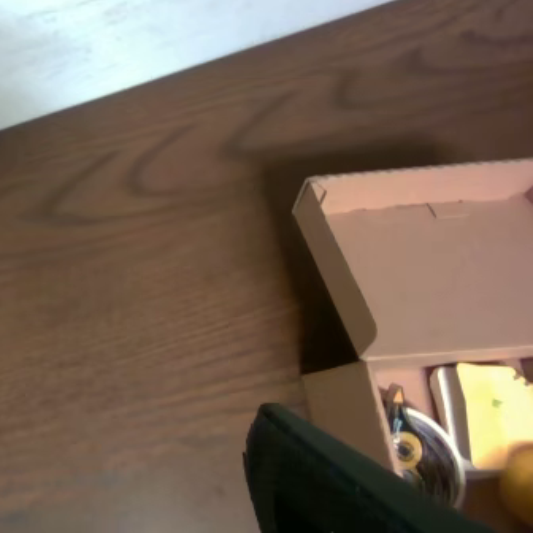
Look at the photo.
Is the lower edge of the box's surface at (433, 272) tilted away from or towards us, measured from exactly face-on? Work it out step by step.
Normal (right, down, forward): [0.42, -0.47, -0.77]
Result: towards us
